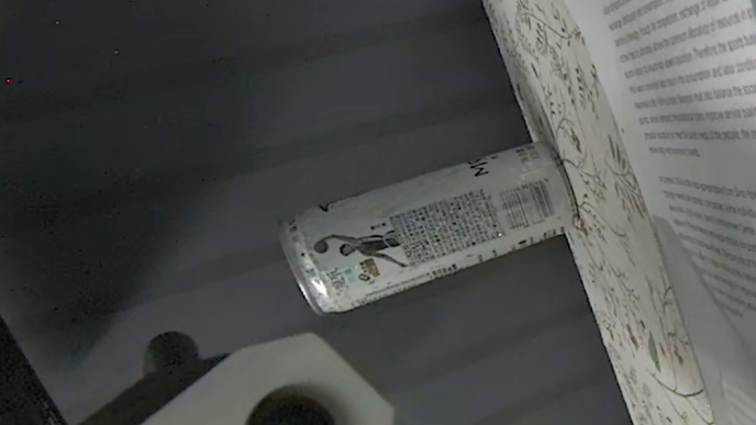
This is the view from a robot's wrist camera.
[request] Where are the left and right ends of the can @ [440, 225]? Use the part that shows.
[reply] [294, 275] and [566, 182]
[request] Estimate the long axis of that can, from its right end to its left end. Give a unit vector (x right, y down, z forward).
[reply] [-0.93, 0.36, 0.02]
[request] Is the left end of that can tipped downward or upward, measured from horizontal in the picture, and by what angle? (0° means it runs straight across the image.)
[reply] down by 19°
